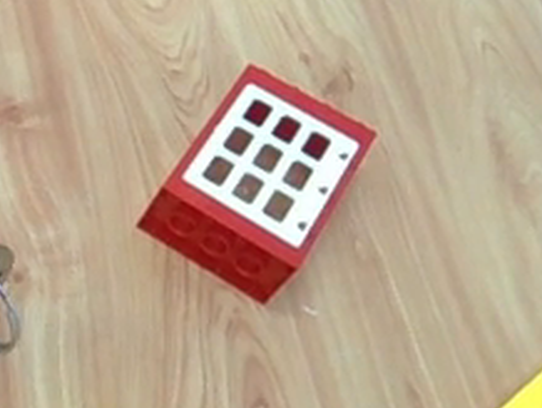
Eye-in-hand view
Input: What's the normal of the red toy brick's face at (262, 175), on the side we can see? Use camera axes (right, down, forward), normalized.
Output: (0.42, -0.56, -0.71)
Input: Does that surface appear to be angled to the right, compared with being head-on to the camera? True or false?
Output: True
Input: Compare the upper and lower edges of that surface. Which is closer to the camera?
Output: The lower edge
